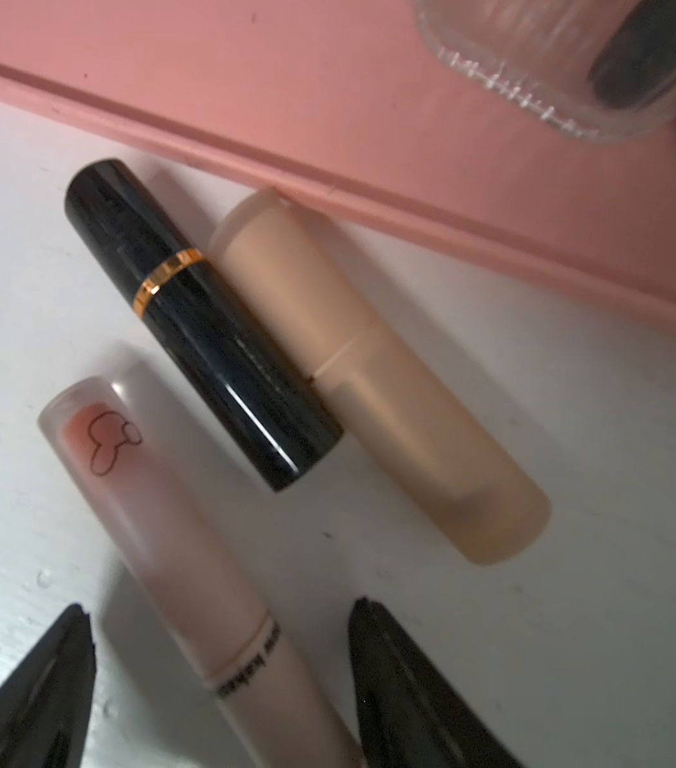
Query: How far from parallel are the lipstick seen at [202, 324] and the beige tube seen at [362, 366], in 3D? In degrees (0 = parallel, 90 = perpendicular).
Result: 0°.
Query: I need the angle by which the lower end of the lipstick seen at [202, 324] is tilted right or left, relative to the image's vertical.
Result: Right by 38°.
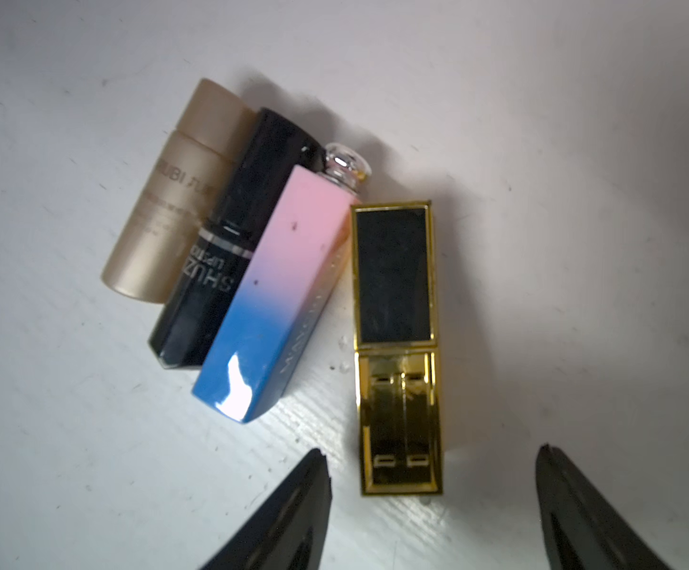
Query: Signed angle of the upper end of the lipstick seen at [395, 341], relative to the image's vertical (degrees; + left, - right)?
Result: 3
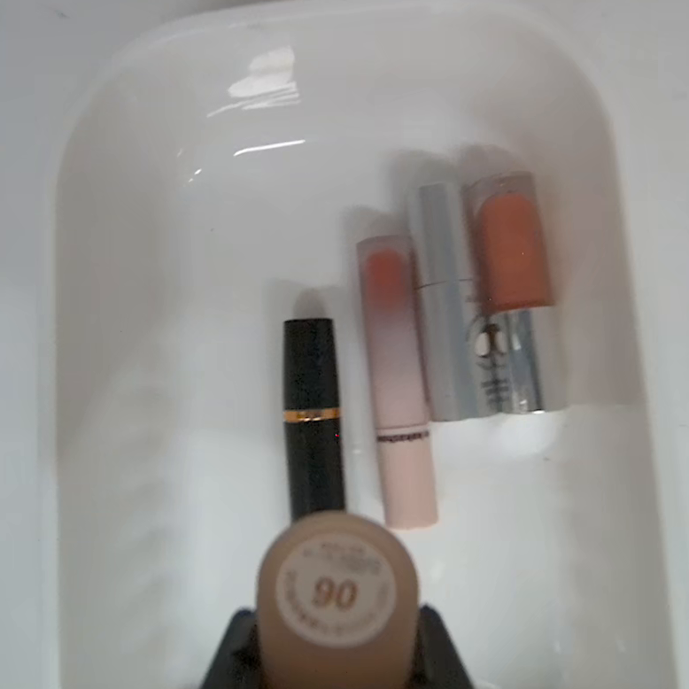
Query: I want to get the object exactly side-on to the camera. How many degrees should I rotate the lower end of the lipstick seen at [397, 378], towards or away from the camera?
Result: Turn it away from the camera by 2°.
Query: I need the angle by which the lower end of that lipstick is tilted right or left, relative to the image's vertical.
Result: Right by 6°.
